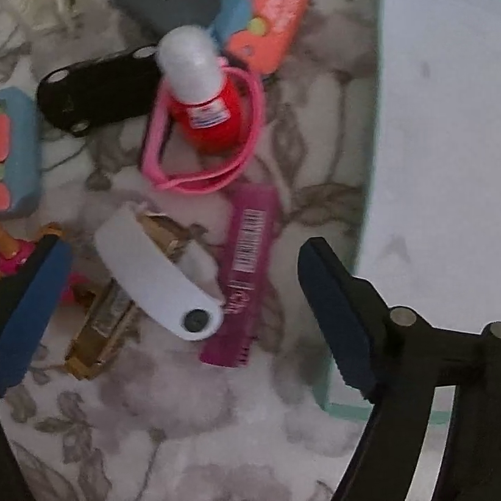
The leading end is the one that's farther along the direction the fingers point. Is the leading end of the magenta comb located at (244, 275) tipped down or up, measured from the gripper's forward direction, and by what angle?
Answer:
55° up
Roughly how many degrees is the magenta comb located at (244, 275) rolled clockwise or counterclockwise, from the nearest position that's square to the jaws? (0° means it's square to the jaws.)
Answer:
11° clockwise
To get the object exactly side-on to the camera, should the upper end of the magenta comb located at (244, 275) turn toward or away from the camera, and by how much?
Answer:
0°
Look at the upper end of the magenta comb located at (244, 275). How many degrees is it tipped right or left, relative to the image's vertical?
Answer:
8° right
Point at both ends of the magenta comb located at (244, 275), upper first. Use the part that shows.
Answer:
(256, 181) and (228, 368)
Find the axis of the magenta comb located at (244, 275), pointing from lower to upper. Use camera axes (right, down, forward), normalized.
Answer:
(0.12, -0.99, 0.08)
